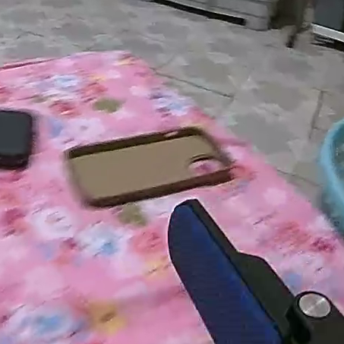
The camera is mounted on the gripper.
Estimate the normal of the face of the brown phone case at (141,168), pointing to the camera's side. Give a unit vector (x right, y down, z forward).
[0.17, -0.78, -0.60]
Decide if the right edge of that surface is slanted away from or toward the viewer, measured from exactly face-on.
Away
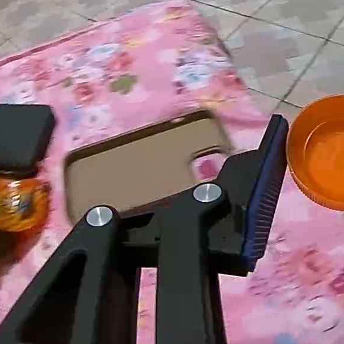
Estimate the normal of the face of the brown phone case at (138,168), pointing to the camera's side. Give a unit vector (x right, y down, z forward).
[-0.27, -0.53, -0.80]
